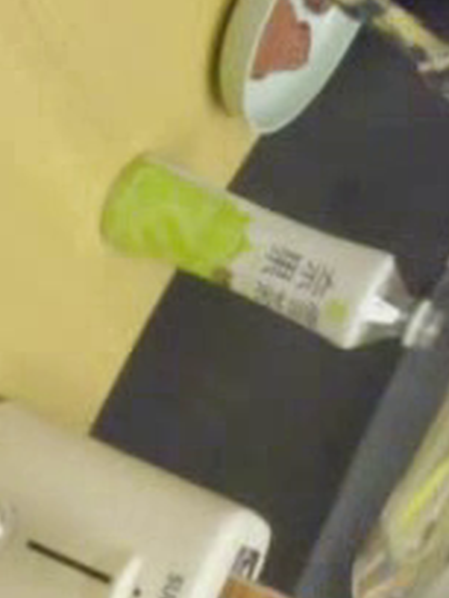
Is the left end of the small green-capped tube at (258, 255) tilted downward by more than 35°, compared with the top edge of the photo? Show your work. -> Ends: left (109, 191); right (409, 320)
Result: no
